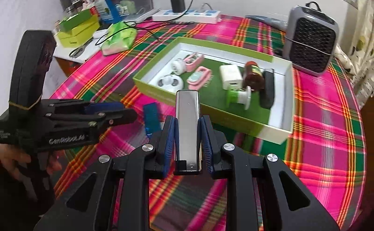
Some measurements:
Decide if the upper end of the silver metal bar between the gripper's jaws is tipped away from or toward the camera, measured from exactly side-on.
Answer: Away from the camera
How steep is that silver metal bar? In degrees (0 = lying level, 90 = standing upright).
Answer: 8°
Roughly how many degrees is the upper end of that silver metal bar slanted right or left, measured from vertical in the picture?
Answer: 1° left
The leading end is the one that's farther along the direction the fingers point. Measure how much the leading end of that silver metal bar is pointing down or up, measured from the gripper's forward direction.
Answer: 38° up
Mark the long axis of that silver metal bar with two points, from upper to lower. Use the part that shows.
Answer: (x=187, y=90) and (x=188, y=174)
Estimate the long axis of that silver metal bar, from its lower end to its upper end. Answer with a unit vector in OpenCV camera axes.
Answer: x=-0.01, y=-0.91, z=0.42
